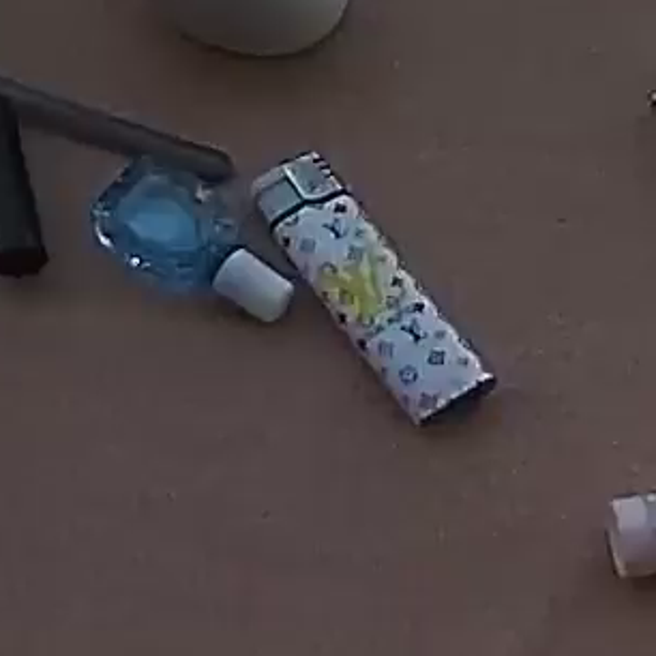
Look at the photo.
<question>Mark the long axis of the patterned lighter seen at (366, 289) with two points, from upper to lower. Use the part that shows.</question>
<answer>(275, 165) and (461, 410)</answer>
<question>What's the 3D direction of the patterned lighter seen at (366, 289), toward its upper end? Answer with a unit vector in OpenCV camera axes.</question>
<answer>(-0.53, -0.78, 0.34)</answer>
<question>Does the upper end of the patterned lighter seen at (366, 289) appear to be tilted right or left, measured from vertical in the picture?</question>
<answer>Left</answer>
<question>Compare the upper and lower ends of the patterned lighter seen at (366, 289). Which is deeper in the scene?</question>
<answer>Upper</answer>
